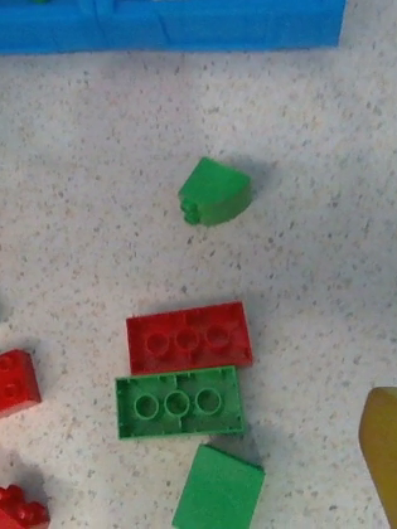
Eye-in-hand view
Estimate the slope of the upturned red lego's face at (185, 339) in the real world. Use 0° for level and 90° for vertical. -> 8°
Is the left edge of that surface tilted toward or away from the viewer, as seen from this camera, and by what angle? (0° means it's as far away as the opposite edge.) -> 5° away from the viewer
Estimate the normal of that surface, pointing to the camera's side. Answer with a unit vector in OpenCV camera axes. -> x=-0.07, y=-0.20, z=-0.98
